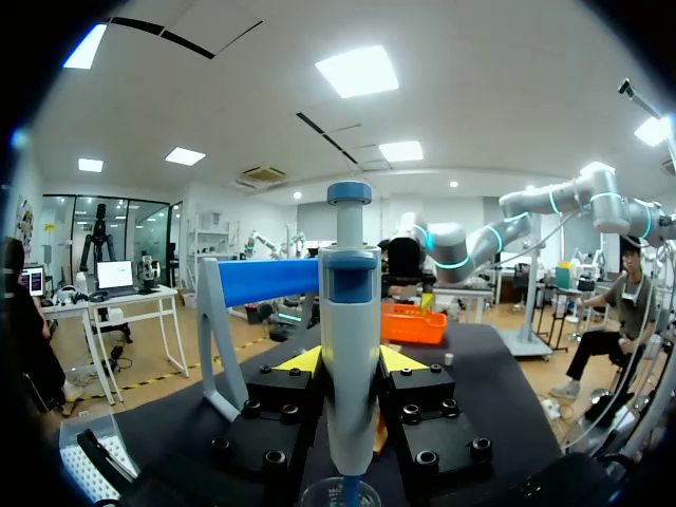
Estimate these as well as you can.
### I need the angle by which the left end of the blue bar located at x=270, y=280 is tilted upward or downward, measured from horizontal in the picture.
7° down.

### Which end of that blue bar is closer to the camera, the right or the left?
Left.

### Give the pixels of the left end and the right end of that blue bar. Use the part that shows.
x=221, y=286 and x=319, y=273

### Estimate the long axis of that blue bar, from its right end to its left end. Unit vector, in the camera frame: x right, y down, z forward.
x=-0.52, y=0.00, z=-0.85

